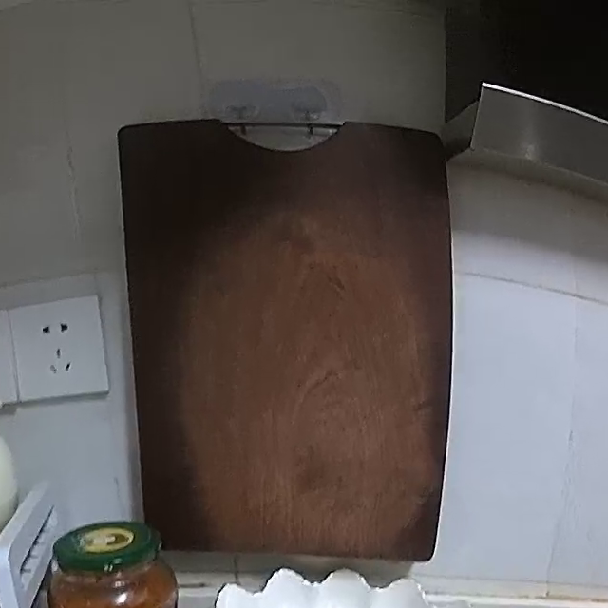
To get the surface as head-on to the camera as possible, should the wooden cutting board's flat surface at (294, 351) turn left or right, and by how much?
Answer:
turn it 4 deg left
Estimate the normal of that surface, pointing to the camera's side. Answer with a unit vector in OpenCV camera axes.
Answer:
[0.08, -0.03, -1.00]
